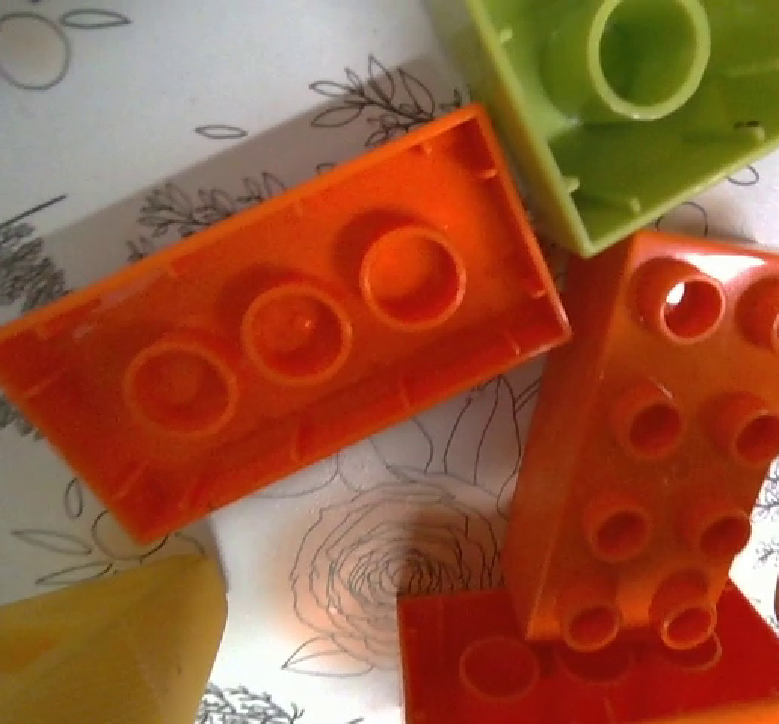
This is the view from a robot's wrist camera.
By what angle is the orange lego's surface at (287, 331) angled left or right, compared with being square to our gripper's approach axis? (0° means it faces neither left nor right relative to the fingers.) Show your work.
Normal (right, down, forward): (0.07, 0.40, -0.91)
Fingers: (0.15, -0.43, 0.89)
Result: 13 degrees right

